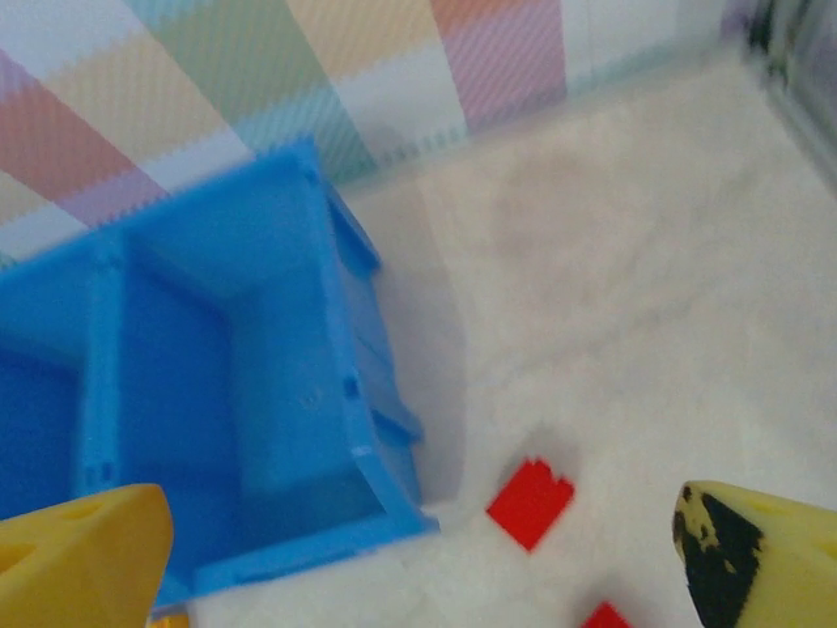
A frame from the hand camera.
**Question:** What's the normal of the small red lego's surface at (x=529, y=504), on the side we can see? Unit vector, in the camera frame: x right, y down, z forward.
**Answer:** (-0.26, -0.36, -0.90)

